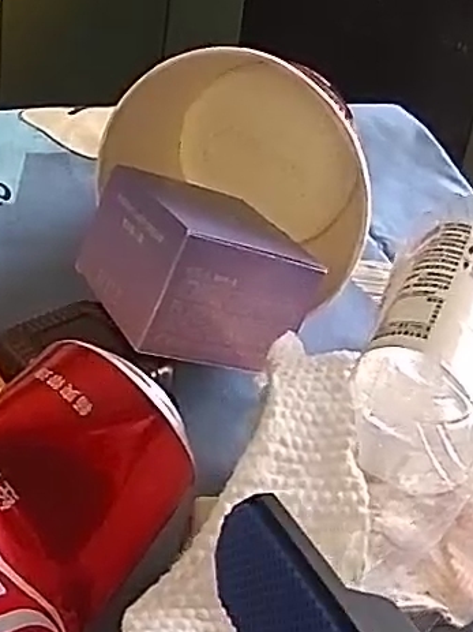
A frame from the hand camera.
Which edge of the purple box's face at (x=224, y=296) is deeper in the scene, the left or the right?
right
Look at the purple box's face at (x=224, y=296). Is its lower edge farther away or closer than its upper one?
farther away
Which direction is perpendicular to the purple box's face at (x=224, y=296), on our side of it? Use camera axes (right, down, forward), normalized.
x=0.37, y=0.50, z=-0.78
